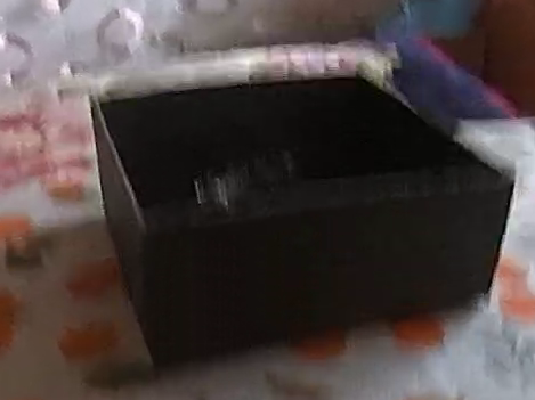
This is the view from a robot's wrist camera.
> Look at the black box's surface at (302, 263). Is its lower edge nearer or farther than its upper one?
farther
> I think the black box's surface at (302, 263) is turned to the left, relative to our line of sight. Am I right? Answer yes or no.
no
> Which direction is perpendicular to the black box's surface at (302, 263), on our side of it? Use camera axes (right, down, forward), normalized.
[0.31, 0.44, -0.84]
